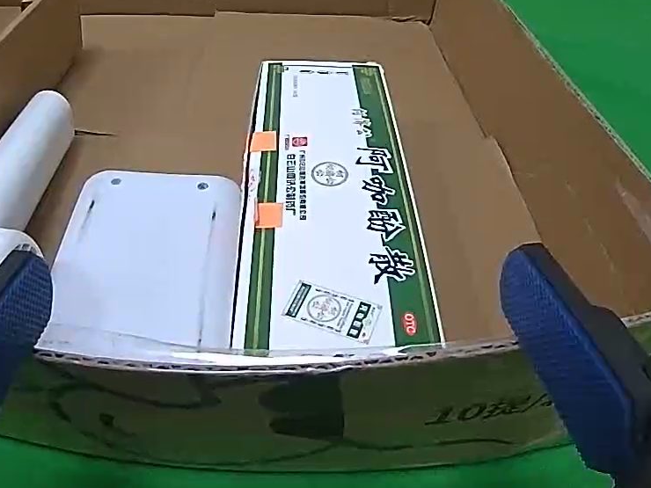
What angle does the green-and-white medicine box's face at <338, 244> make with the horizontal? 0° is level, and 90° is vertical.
4°
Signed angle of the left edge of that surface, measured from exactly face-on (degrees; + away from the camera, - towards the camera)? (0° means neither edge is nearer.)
-6
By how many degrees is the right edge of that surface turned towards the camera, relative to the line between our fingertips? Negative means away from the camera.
0
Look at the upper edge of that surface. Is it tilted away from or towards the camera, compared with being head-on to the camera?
away
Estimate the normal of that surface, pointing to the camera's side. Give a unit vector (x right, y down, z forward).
x=0.06, y=-0.66, z=-0.75
